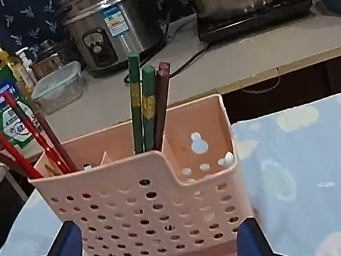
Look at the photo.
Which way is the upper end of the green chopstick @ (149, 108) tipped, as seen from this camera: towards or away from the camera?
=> Towards
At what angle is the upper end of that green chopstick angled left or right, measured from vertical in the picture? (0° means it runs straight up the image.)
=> 0 degrees
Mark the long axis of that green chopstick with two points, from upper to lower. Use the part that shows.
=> (149, 65) and (149, 151)
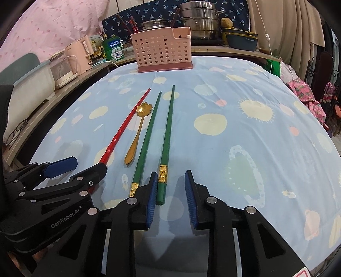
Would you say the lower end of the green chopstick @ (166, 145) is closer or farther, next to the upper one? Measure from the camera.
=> Closer
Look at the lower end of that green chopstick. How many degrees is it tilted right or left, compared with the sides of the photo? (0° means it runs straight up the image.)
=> 7 degrees left
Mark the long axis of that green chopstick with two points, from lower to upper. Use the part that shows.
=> (159, 205) and (174, 85)
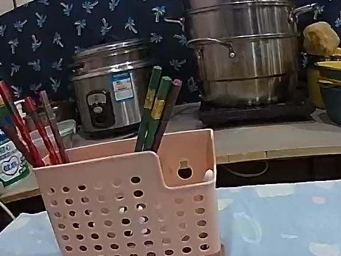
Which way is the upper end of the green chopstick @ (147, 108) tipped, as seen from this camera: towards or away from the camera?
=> Towards
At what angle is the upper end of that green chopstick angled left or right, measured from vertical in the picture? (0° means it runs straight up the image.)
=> 13 degrees right
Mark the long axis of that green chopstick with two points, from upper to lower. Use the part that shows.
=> (158, 65) and (138, 152)
